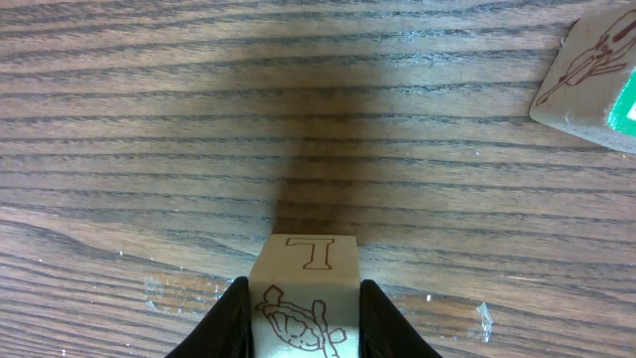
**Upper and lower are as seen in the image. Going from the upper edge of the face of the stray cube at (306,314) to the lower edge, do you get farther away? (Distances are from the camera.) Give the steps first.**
Normal (right, down, forward): [-0.05, 0.10, -0.99]
Result: Yes.

